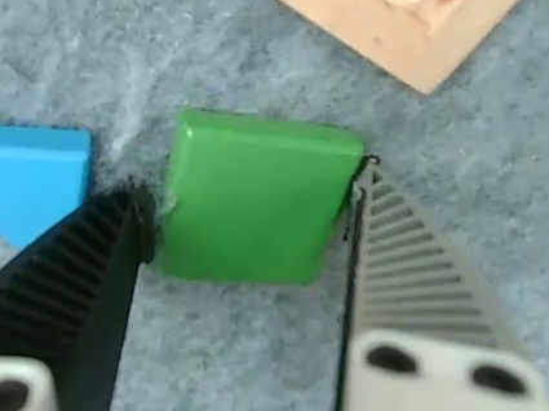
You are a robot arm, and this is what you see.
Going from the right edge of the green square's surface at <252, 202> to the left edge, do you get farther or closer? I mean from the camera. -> Closer.
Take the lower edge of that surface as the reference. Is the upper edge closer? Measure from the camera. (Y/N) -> Y
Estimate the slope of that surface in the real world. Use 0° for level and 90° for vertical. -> 1 degree.
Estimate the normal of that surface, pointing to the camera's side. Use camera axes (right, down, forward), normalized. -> x=0.23, y=0.64, z=-0.74
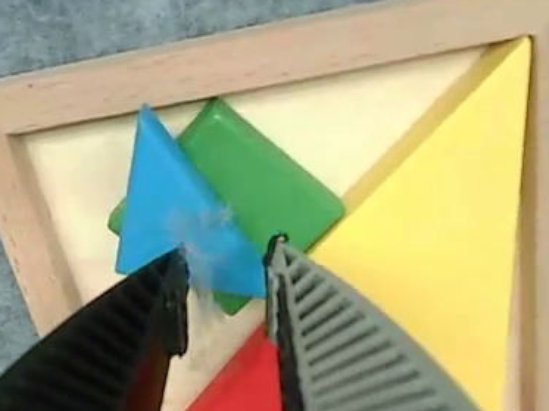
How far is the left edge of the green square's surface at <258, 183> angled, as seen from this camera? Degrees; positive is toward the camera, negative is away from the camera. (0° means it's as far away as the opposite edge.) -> 2
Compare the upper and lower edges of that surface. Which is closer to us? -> The upper edge.
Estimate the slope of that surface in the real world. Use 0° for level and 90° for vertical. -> 1 degree.
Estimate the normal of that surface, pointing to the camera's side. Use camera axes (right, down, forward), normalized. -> x=0.05, y=0.44, z=-0.90
